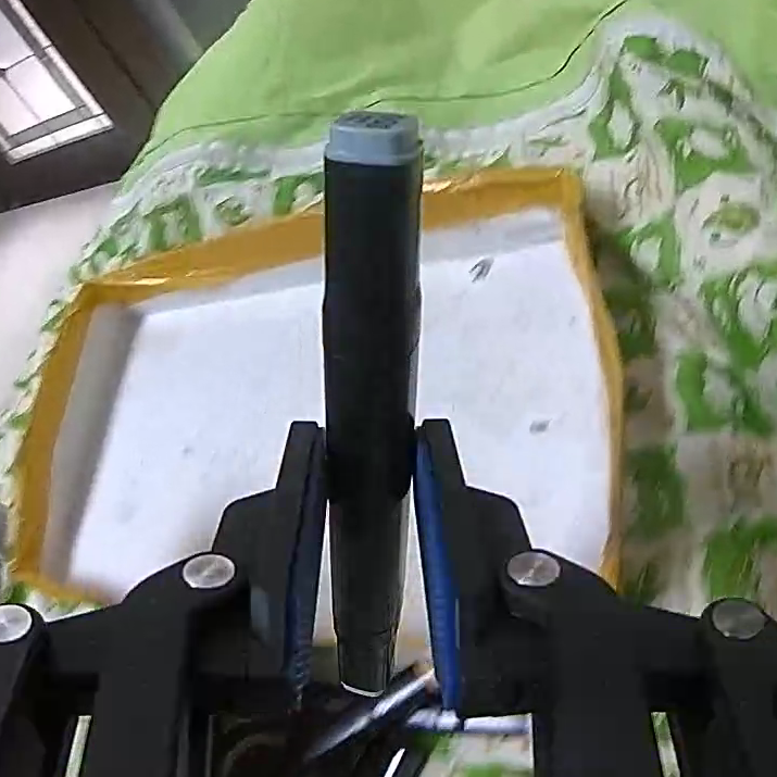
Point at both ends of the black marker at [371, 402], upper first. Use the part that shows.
[379, 111] and [363, 690]
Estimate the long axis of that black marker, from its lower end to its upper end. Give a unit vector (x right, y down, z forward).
(0.03, -0.84, -0.54)
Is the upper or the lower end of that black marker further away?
lower
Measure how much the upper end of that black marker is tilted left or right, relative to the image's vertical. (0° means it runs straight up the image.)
2° right
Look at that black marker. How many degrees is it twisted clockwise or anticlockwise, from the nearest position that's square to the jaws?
1° clockwise
